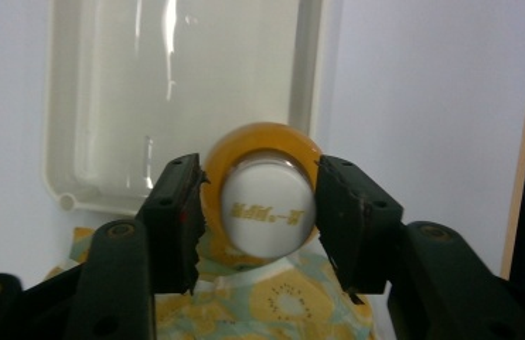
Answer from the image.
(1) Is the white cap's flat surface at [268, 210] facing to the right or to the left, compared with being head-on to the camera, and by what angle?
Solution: right by 5°
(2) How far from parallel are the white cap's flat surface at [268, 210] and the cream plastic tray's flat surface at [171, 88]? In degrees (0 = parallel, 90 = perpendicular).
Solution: 7°
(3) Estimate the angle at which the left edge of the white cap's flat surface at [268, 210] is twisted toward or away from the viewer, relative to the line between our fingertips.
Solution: away by 2°
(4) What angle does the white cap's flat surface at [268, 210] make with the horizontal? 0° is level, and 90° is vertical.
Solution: 7°
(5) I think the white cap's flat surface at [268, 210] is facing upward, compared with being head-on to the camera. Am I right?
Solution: no
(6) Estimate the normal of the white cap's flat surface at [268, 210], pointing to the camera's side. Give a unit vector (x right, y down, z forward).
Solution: x=0.07, y=0.18, z=-0.98
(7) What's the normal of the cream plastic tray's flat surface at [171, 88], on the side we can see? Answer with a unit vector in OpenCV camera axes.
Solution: x=0.00, y=0.09, z=-1.00
